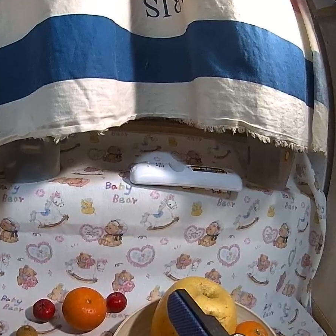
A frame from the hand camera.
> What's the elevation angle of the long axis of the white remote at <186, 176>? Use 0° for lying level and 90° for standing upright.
0°
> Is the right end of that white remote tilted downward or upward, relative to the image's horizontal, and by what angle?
6° down
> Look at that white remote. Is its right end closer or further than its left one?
Further
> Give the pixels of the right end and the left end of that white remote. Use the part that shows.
<242, 183> and <129, 171>
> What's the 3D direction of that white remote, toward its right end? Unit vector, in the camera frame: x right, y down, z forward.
(0.99, 0.06, 0.12)
